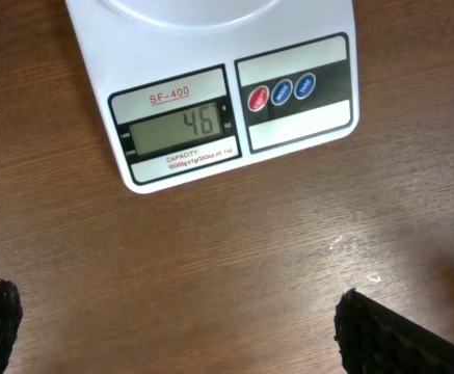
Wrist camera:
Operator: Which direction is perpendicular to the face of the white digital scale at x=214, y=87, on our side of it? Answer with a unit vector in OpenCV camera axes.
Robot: x=0.25, y=0.33, z=-0.91
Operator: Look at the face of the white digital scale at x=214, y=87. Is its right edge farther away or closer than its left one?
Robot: farther away
